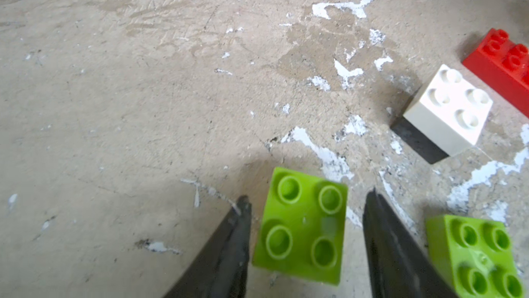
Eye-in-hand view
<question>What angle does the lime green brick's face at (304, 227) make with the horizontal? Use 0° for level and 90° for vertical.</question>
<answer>6 degrees</answer>
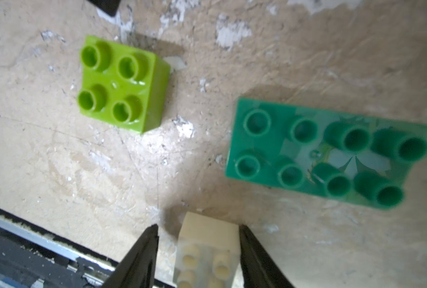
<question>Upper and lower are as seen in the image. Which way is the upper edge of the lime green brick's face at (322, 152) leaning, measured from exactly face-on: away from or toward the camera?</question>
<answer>toward</answer>
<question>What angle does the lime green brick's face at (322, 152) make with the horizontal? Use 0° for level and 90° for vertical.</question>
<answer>3 degrees</answer>
